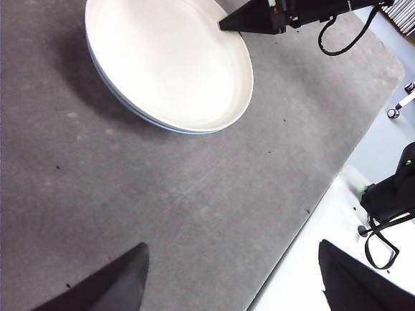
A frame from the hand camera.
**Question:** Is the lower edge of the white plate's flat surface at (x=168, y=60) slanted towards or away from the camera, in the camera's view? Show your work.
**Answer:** Normal (right, down, forward): (0.45, -0.28, -0.85)
Result: Towards the camera.

